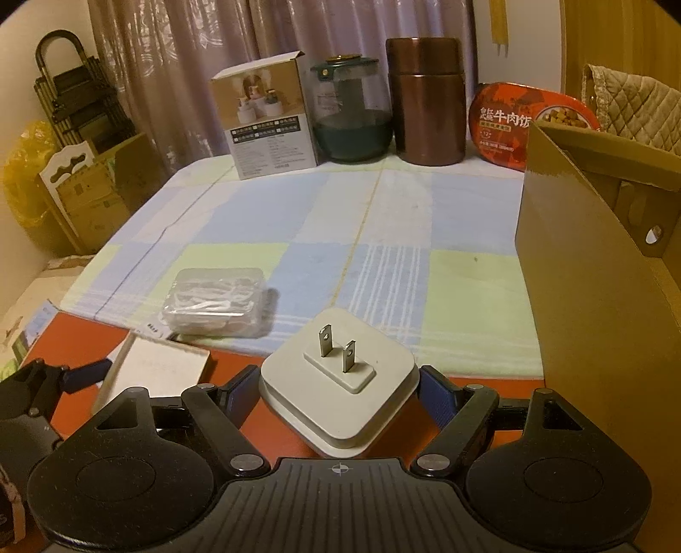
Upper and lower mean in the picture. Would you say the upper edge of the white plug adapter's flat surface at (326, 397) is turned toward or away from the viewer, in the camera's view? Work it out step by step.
Normal (right, down, forward): x=-0.08, y=-0.79, z=-0.61
Result: away
